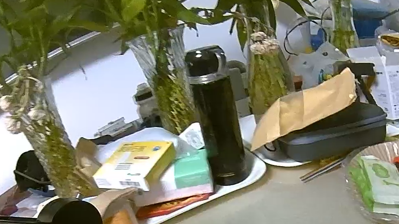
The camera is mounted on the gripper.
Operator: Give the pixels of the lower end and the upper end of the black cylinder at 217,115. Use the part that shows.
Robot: 231,184 and 202,48
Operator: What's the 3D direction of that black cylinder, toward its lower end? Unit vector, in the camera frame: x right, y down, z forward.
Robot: (0.23, 0.94, 0.27)
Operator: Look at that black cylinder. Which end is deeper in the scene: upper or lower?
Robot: the lower end
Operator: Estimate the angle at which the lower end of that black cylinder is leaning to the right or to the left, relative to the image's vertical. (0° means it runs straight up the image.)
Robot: 12° to the right
